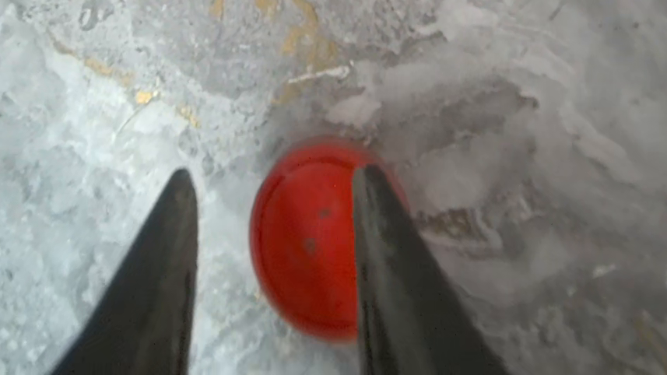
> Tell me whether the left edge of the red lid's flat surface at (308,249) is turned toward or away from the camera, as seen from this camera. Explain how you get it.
Normal (right, down, forward): x=-0.10, y=0.18, z=-0.98
Result: away
